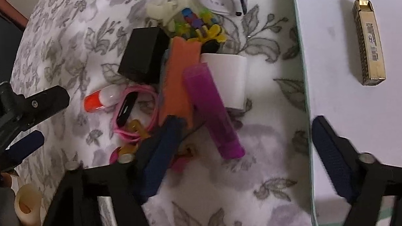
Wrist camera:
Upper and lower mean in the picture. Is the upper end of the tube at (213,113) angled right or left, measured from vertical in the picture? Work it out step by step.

Ends: upper (190,66); lower (237,159)
Result: Left.

